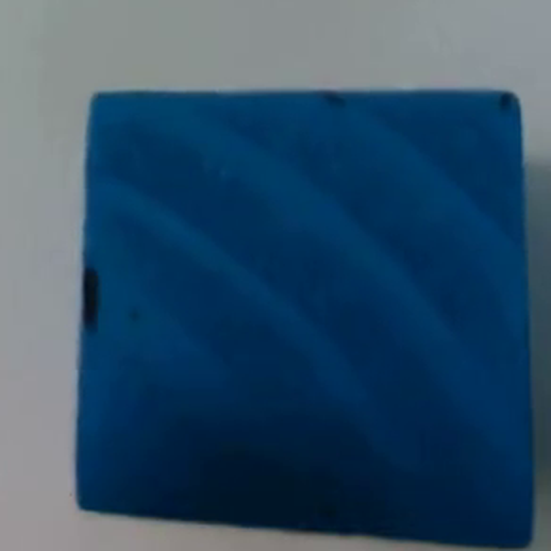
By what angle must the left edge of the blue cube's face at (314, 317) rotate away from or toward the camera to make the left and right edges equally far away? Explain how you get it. Normal (right, down, forward): [-0.02, -0.08, -1.00]
Result: 0°.
